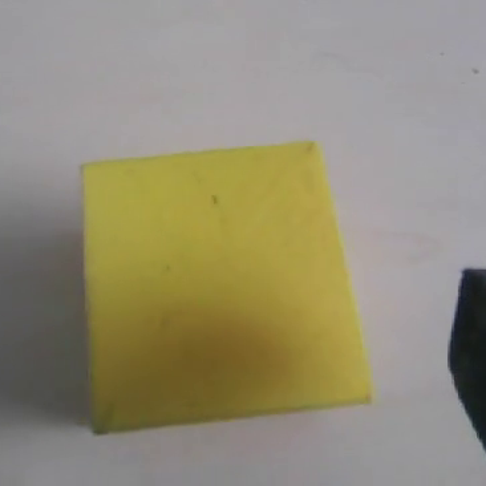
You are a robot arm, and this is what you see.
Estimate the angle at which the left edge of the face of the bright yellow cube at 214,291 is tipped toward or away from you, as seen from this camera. toward me by 3 deg
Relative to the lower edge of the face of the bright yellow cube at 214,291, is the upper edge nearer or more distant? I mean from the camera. more distant
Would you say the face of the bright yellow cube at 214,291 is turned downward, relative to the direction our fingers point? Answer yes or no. no
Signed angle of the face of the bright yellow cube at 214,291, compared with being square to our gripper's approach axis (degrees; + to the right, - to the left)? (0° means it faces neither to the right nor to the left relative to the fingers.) 2
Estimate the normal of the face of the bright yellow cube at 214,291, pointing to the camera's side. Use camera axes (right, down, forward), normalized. (0.09, -0.27, -0.96)
